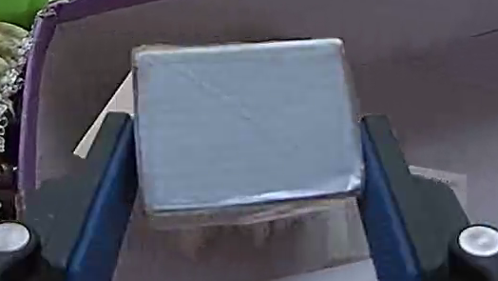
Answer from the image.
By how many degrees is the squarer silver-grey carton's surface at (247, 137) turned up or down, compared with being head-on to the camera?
14° up
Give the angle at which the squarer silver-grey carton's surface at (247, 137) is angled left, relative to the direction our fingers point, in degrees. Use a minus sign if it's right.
-2
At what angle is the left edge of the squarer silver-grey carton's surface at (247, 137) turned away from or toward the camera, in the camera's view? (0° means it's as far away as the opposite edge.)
2° toward the camera
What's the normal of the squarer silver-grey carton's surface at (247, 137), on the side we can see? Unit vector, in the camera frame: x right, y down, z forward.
(0.03, -0.24, -0.97)
